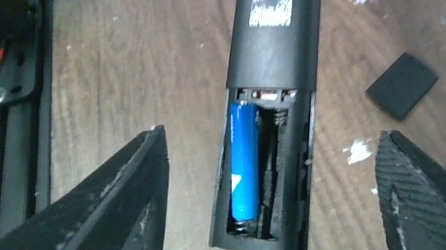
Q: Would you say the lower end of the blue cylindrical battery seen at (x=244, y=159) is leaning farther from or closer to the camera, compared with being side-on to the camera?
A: farther
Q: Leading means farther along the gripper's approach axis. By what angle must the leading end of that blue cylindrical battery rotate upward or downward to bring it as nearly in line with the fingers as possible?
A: turn it down by 54 deg
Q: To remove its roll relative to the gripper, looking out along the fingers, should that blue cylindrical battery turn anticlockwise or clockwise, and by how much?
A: turn it clockwise by 4 deg
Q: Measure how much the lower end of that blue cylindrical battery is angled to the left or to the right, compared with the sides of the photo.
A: right by 2 deg
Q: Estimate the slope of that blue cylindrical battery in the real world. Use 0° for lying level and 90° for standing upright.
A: 24 deg
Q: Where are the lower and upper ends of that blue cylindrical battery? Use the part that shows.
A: (x=246, y=221) and (x=242, y=103)
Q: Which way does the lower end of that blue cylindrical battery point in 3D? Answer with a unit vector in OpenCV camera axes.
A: [0.04, 1.00, 0.08]
